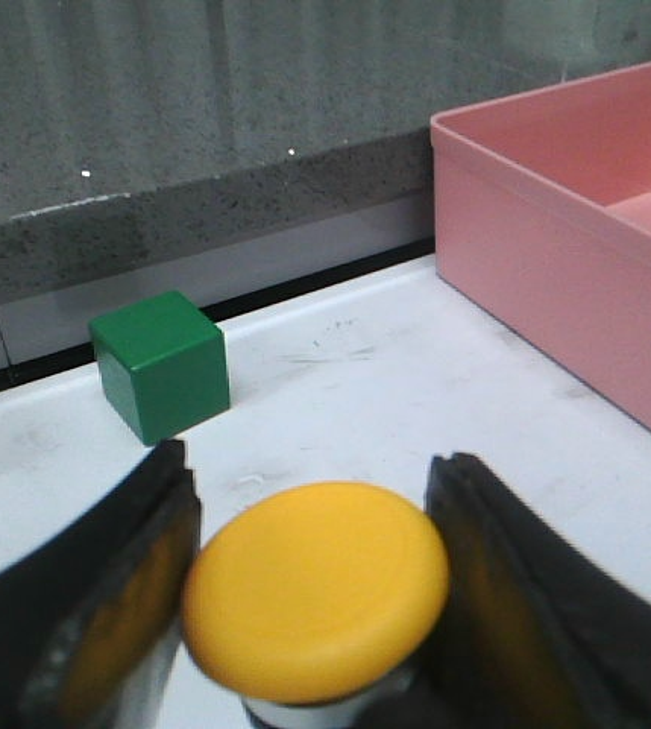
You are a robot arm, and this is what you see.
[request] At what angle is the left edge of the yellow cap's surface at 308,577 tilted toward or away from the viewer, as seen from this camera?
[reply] 9° away
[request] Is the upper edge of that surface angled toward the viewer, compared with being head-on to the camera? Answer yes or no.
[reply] no
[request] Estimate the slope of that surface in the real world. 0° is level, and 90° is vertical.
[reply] 9°
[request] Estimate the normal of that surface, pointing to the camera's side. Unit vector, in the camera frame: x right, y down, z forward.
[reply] x=-0.11, y=-0.85, z=-0.52
